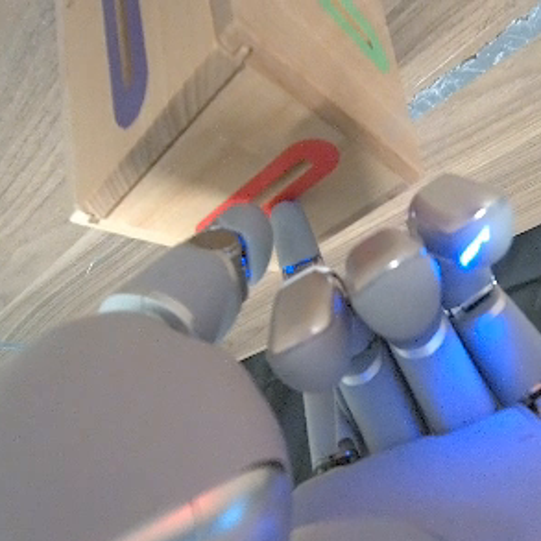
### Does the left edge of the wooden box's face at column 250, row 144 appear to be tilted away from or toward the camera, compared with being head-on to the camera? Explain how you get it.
Normal (right, down, forward): [0.15, 0.88, -0.45]
Result: toward

